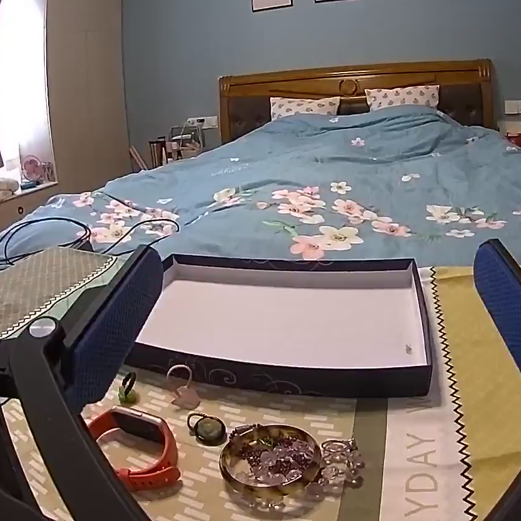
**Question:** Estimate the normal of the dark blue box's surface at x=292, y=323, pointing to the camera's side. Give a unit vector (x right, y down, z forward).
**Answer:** x=-0.11, y=-0.90, z=-0.42

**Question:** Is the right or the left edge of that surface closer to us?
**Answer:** the right edge

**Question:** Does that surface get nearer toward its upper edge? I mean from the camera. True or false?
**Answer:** false

